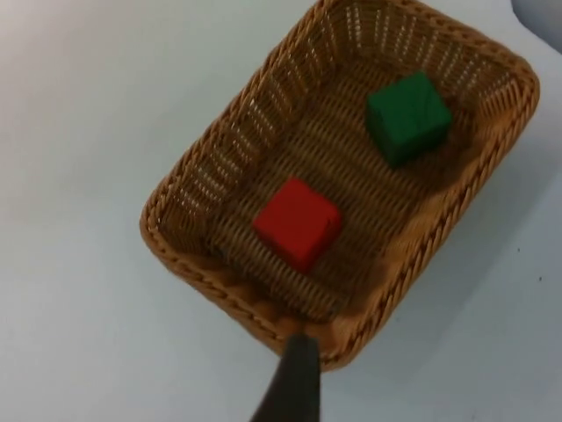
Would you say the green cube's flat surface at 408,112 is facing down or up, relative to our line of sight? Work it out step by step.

Normal (right, down, forward): (-0.10, -0.32, -0.94)
Result: Up

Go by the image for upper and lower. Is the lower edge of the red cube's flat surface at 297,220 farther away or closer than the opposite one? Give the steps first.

Normal (right, down, forward): (-0.10, -0.35, -0.93)
Result: Closer

